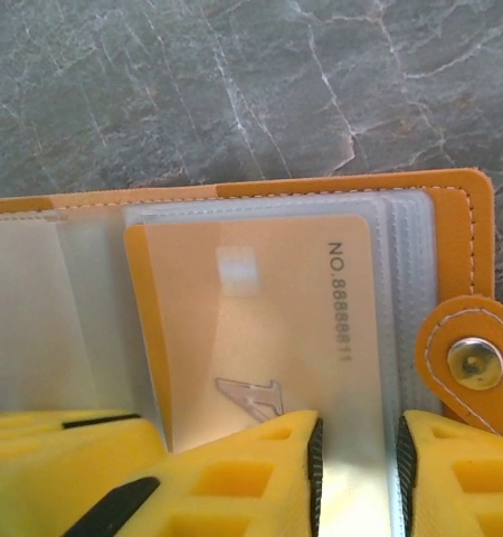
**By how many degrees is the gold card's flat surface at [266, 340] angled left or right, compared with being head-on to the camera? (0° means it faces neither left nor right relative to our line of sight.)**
27 degrees left

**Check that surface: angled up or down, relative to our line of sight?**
down

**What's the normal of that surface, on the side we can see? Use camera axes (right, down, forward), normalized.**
[-0.45, 0.23, -0.86]

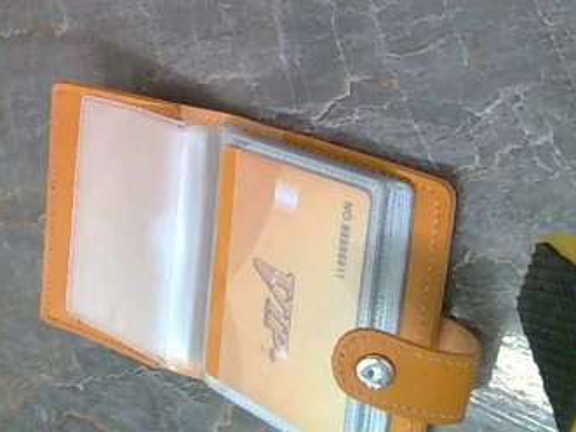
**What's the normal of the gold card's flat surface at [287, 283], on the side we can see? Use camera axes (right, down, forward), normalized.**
[-0.54, 0.28, -0.79]

